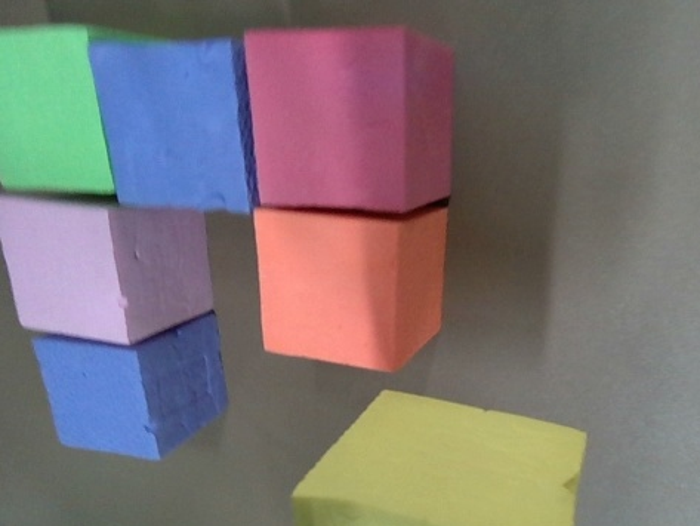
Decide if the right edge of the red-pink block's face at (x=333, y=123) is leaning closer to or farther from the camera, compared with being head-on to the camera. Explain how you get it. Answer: Normal (right, down, forward): x=-0.45, y=0.20, z=-0.87
Result: closer to the camera
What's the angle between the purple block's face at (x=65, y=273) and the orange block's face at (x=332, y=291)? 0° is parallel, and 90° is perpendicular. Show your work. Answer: Normal (right, down, forward): x=-0.41, y=0.18, z=-0.89
Other normal: x=-0.43, y=0.19, z=-0.88
Result: 1 degree
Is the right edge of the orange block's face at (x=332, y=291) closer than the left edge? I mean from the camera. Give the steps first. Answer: Normal (right, down, forward): x=-0.43, y=0.19, z=-0.88
Result: yes
